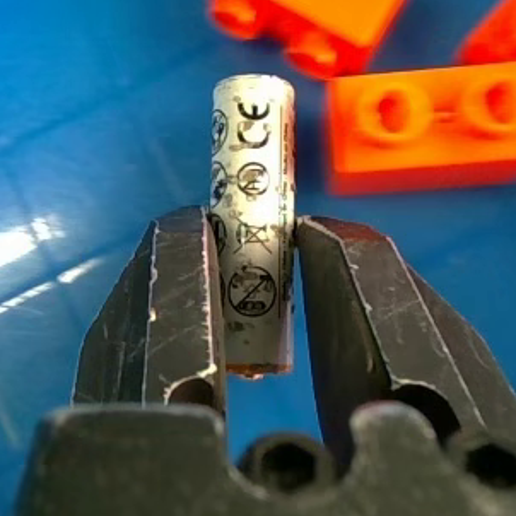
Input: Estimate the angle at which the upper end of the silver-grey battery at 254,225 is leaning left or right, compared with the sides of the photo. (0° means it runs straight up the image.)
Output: left by 1°
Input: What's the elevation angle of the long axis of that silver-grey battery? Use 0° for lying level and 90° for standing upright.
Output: 2°
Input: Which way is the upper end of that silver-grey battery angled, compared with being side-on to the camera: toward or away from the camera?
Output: away
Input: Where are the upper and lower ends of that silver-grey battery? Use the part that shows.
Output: 251,74 and 258,376
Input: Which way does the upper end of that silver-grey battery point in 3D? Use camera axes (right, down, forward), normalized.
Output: x=-0.02, y=-0.99, z=0.17
